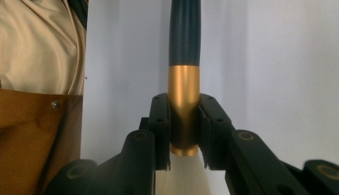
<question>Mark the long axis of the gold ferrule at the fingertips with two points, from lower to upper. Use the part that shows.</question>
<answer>(185, 155) and (183, 65)</answer>
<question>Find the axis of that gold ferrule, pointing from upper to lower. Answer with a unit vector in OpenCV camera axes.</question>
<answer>x=0.05, y=0.95, z=0.30</answer>
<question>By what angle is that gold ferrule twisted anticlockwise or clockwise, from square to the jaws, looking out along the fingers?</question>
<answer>anticlockwise by 3°</answer>
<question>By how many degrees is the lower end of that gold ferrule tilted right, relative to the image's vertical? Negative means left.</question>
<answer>1</answer>
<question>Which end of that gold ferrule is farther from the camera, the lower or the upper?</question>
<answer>the lower end</answer>
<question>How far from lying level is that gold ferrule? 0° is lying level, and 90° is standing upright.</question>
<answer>17°</answer>
